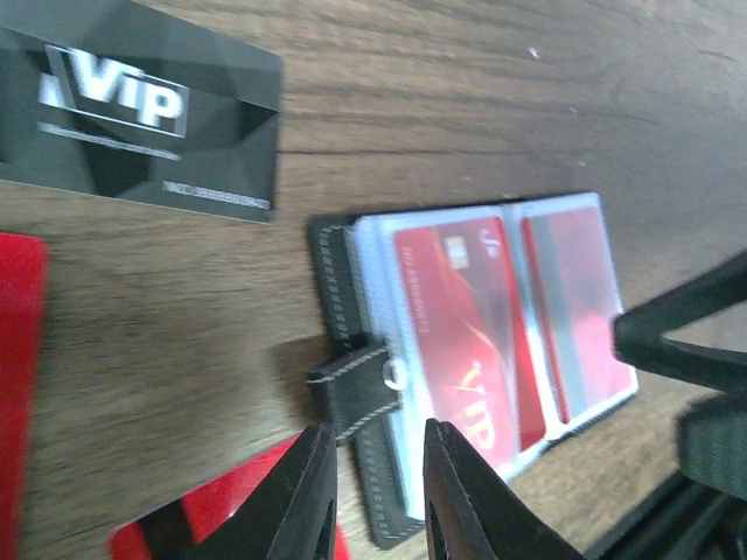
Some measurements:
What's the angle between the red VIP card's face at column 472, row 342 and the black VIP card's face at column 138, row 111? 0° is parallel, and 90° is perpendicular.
2°
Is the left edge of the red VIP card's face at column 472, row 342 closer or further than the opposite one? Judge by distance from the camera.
closer
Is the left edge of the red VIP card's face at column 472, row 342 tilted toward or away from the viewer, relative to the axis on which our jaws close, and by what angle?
toward the viewer by 36°
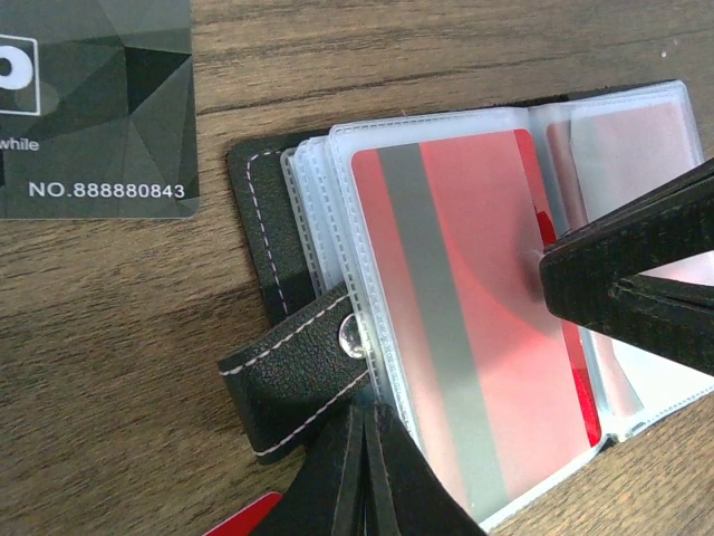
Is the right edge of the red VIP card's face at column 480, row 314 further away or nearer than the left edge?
further away
